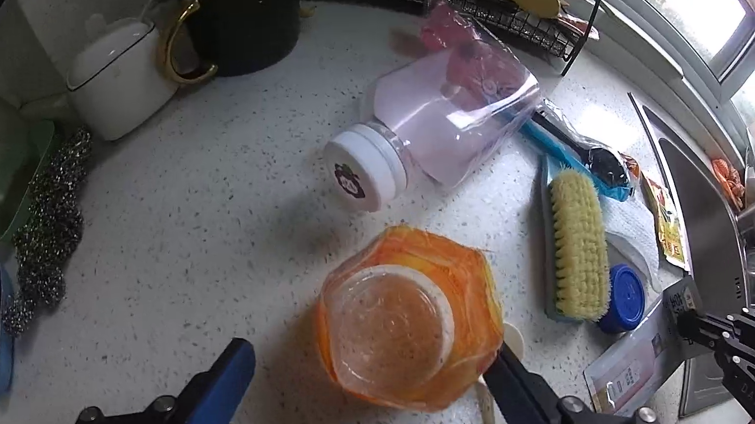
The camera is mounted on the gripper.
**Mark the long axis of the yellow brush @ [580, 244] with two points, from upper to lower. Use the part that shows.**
[571, 168] and [579, 321]

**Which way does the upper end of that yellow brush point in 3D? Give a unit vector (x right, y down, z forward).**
x=0.14, y=-0.92, z=0.37

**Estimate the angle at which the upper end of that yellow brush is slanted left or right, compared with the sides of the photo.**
3° left

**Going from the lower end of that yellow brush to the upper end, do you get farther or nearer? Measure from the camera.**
Farther

